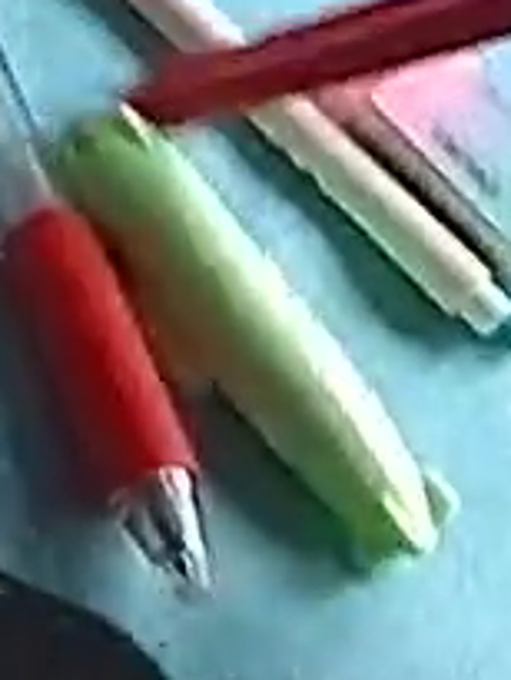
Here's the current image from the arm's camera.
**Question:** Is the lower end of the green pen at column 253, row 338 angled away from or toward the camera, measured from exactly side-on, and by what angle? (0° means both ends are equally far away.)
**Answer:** Toward the camera by 9 deg

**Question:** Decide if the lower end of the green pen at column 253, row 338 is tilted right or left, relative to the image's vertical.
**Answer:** Right

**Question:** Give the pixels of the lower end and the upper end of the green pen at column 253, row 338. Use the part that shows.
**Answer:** column 419, row 560 and column 82, row 116

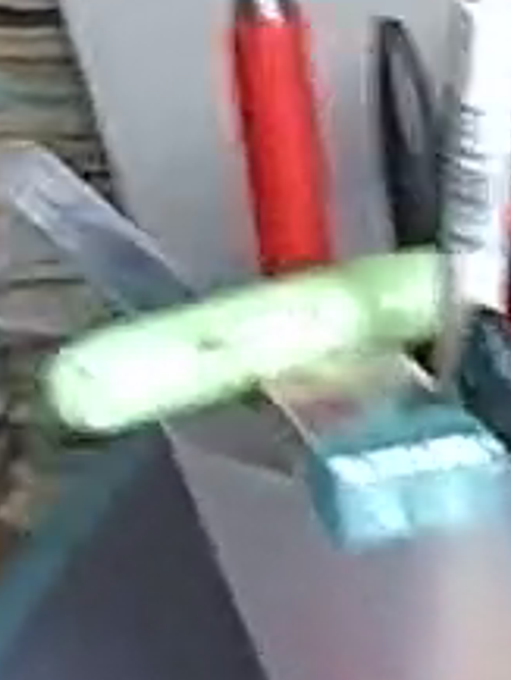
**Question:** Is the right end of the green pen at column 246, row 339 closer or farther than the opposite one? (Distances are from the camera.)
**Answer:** Farther

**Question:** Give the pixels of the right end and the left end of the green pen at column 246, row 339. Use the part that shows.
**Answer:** column 450, row 284 and column 44, row 398

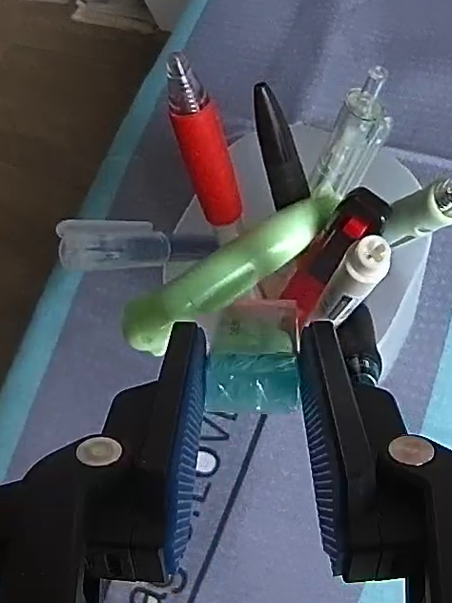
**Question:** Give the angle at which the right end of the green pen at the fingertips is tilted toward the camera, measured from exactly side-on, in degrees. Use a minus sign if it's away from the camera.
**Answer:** -3

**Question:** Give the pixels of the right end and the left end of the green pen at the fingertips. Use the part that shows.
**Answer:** column 330, row 208 and column 124, row 338

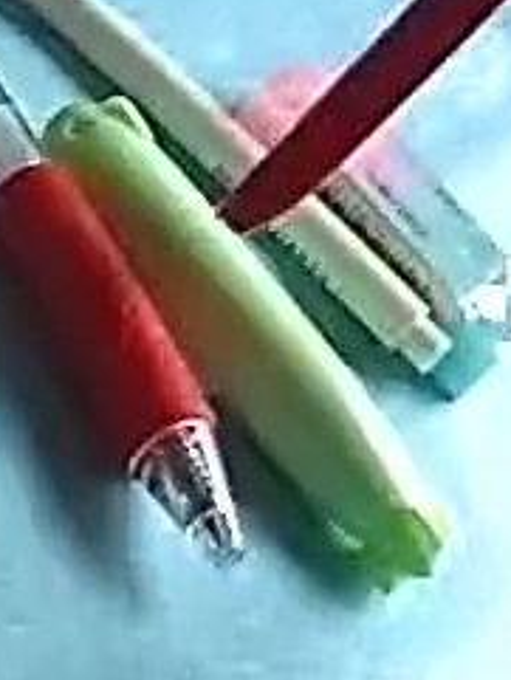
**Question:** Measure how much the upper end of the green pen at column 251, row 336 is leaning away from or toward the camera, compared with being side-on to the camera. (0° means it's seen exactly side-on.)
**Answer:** Away from the camera by 8 deg

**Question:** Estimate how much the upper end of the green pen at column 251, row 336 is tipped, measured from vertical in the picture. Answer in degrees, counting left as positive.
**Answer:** 37

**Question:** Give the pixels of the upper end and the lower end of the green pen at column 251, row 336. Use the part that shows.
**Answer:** column 67, row 105 and column 422, row 575

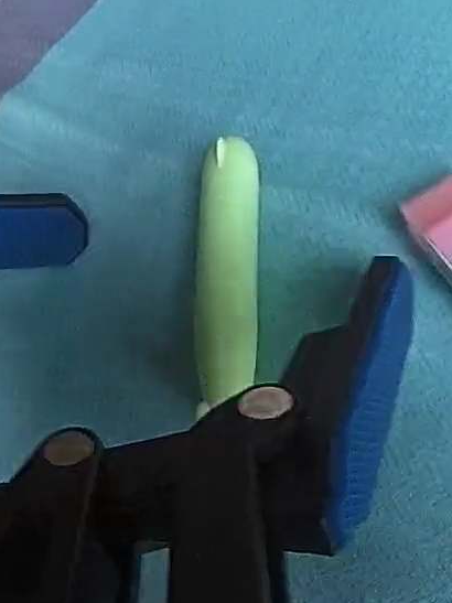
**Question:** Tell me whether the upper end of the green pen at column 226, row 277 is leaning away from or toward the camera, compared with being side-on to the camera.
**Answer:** Away from the camera

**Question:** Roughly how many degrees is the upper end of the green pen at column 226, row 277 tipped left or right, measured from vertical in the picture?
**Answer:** 0 deg

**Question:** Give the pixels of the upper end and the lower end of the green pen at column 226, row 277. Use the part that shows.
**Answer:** column 232, row 136 and column 230, row 417

